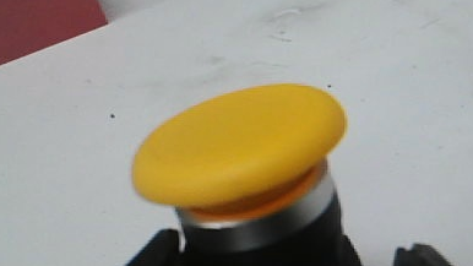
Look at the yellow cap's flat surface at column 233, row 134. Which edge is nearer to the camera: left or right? the right edge
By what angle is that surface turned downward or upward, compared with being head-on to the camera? upward by 63°
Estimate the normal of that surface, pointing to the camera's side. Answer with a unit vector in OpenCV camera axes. [-0.24, -0.87, -0.43]
